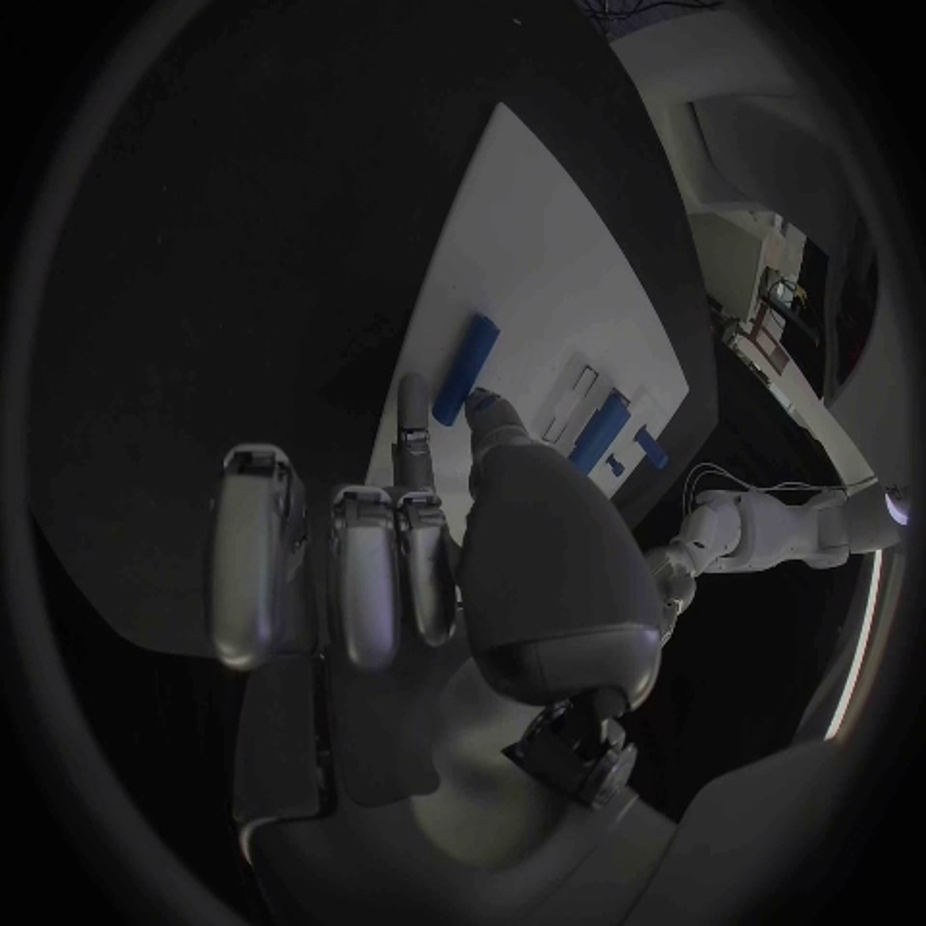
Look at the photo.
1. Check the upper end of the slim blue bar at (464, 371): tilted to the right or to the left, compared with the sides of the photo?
Right.
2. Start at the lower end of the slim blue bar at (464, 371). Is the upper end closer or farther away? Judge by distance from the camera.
Closer.
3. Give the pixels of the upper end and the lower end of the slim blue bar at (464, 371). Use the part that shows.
(489, 319) and (440, 422)
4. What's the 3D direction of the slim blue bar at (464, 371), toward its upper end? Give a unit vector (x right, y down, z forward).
[0.49, -0.72, -0.49]
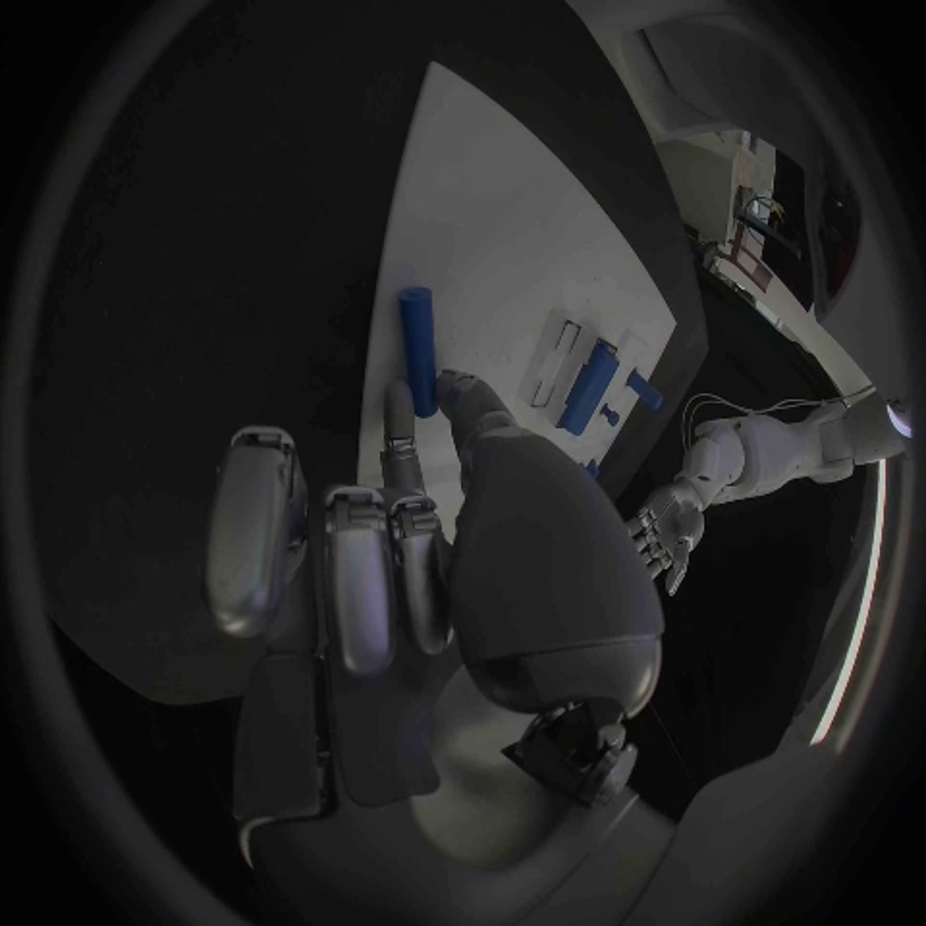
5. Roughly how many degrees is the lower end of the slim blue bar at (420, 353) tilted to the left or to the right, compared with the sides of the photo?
Right by 6 degrees.
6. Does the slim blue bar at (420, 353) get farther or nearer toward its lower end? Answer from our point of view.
Farther.
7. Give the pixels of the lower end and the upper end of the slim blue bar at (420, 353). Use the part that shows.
(426, 417) and (413, 287)
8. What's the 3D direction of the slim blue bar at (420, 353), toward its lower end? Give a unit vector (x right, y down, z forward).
[-0.02, 0.56, 0.83]
